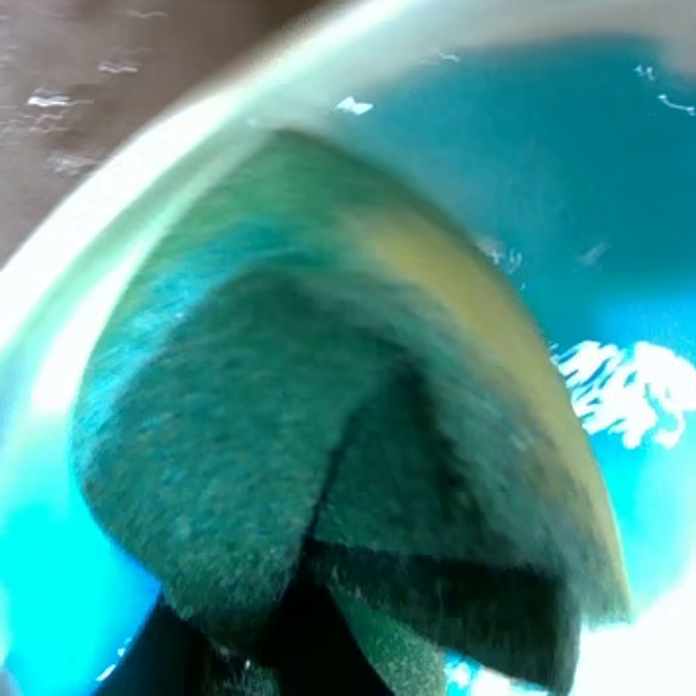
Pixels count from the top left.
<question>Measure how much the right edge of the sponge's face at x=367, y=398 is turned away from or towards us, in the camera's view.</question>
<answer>away by 23°</answer>
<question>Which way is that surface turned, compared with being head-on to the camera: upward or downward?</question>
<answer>down</answer>
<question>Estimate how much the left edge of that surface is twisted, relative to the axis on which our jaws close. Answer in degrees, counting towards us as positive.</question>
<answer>12</answer>
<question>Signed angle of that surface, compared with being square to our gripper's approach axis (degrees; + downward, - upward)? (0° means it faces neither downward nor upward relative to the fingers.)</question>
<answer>-19</answer>
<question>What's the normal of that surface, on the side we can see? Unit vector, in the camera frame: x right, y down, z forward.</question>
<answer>x=0.35, y=0.13, z=-0.93</answer>
